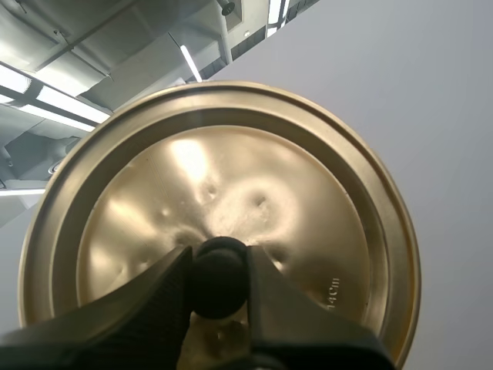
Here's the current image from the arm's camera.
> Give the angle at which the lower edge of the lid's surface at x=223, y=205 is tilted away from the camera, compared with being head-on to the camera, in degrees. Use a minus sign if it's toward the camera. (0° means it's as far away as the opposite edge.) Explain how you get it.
Normal (right, down, forward): (-0.02, -0.12, -0.99)
Result: -3
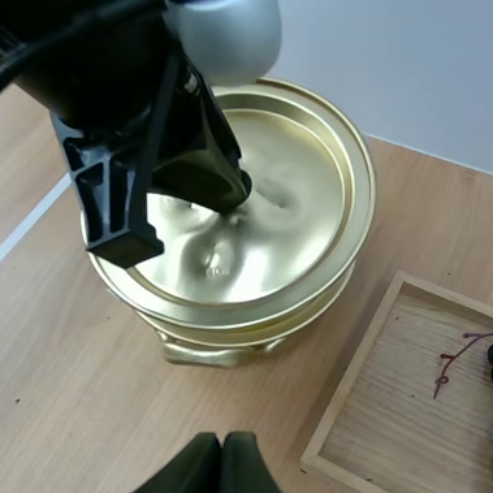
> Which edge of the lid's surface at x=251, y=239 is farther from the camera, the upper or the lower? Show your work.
Normal (right, down, forward): (-0.13, -0.51, -0.85)
Result: Upper.
